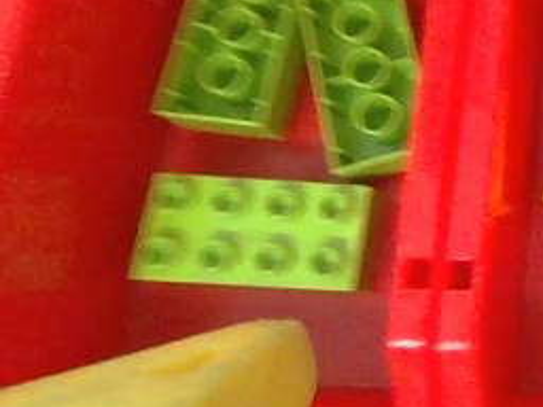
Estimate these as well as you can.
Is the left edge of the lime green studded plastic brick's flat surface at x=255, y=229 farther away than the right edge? yep
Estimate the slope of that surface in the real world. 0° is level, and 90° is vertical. 2°
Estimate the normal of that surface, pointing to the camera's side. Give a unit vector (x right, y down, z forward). x=-0.36, y=-0.14, z=-0.92
